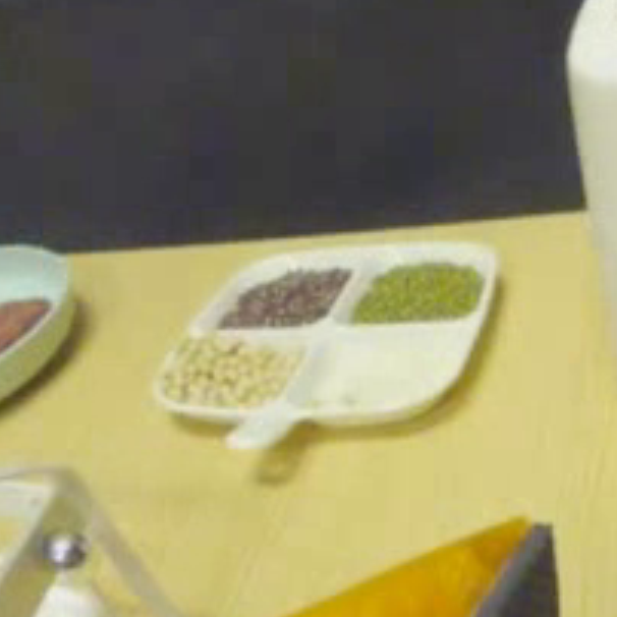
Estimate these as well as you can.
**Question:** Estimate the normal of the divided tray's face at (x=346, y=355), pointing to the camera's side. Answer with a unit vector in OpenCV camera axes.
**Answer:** (-0.30, -0.81, -0.51)

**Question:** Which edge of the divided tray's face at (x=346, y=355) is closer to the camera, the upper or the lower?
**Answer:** The lower edge.

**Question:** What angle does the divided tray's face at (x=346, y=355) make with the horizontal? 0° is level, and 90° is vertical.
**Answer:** 5 degrees.

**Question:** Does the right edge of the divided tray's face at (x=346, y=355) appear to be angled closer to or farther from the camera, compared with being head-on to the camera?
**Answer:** Closer to the camera.

